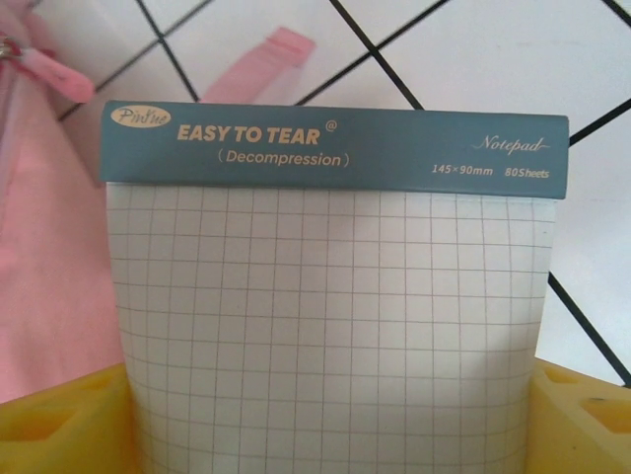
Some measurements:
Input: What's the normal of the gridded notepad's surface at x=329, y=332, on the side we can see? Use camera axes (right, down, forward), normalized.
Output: [-0.04, -0.03, -1.00]
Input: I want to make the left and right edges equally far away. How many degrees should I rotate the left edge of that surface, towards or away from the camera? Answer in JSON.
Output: {"turn": "none", "degrees": 0}
